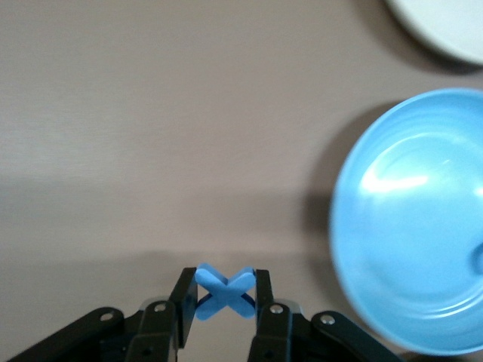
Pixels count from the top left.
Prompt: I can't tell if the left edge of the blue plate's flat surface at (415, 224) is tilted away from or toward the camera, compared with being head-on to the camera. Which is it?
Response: Toward.

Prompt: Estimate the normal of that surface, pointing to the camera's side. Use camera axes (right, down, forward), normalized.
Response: [0.15, -0.01, -0.99]

